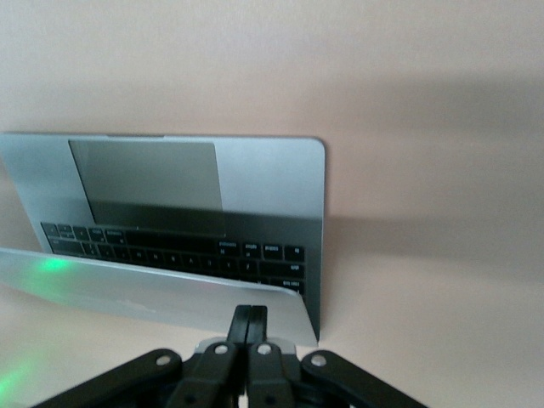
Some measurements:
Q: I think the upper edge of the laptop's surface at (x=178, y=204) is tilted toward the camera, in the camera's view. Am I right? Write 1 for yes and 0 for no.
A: 1
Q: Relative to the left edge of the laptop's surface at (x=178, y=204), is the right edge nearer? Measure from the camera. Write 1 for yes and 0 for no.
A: 1
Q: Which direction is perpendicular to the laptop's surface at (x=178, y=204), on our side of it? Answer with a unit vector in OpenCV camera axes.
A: [-0.23, 0.43, -0.87]
